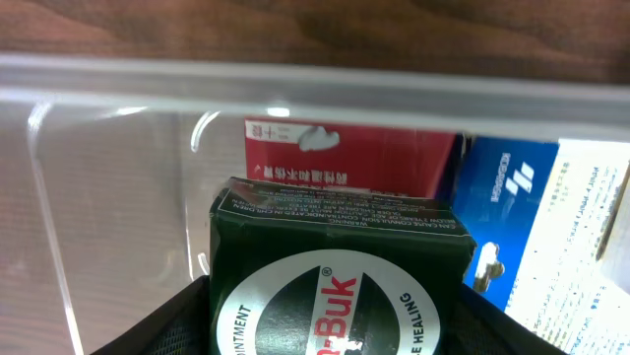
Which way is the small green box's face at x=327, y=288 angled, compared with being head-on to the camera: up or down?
down
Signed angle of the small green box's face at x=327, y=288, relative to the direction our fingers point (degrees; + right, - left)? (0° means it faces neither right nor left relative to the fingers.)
0
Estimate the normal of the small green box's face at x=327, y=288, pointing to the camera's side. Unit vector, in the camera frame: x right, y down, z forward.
x=0.00, y=0.28, z=-0.96
